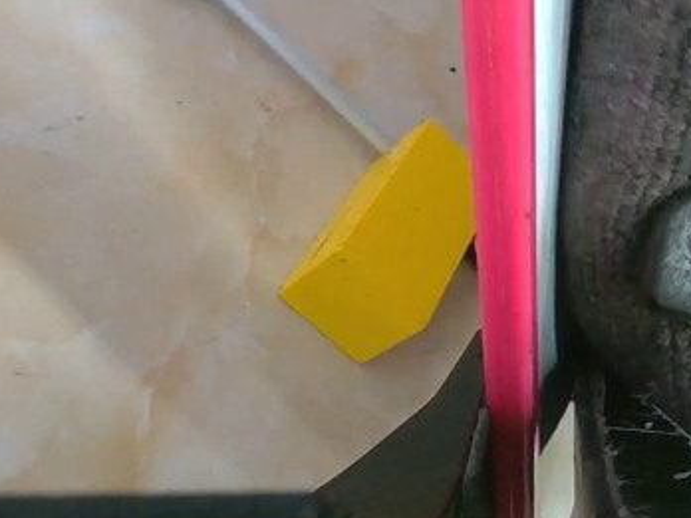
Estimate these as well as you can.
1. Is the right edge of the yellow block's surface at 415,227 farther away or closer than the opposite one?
Farther away.
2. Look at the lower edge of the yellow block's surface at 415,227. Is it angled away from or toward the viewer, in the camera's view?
Toward.
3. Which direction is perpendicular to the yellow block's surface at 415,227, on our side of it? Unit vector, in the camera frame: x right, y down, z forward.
x=0.54, y=-0.32, z=-0.78
